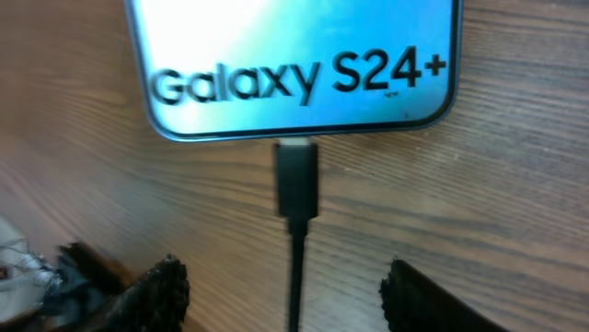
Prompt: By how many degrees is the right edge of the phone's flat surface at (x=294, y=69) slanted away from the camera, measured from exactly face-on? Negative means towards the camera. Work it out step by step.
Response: Normal (right, down, forward): (-0.12, 0.26, -0.96)
Result: -7

